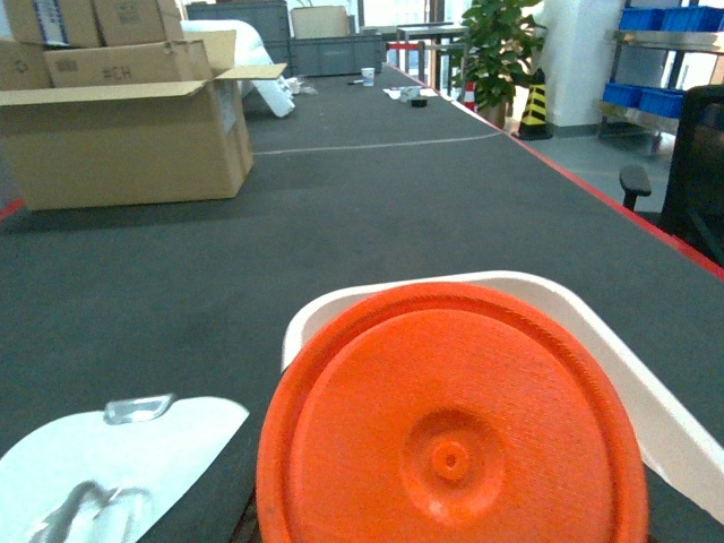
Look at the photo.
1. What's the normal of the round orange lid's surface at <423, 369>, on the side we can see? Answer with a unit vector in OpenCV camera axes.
(-0.03, -0.20, -0.98)
